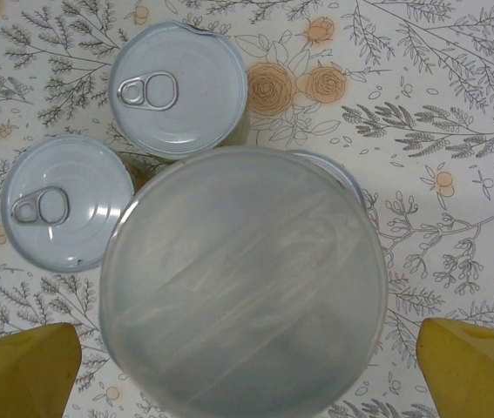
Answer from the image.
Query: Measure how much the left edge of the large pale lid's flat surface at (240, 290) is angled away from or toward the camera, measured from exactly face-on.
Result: Away by 3°
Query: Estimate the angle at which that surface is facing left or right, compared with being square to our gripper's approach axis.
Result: Left by 2°
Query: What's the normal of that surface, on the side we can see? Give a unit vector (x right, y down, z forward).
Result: [-0.03, -0.10, -0.99]
